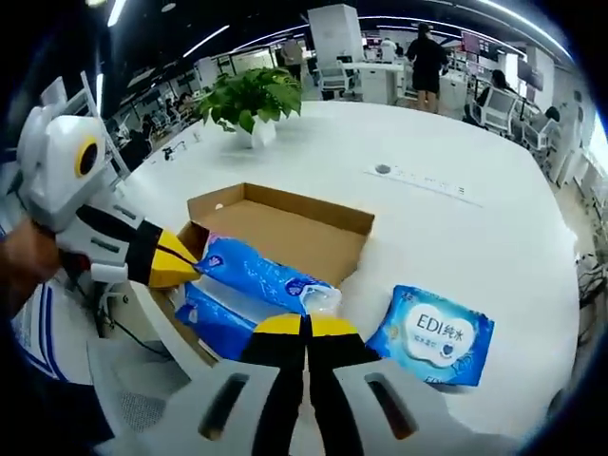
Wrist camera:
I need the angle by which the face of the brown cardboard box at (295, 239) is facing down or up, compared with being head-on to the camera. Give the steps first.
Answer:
Normal (right, down, forward): (0.07, -0.90, -0.43)
Result: up by 61°
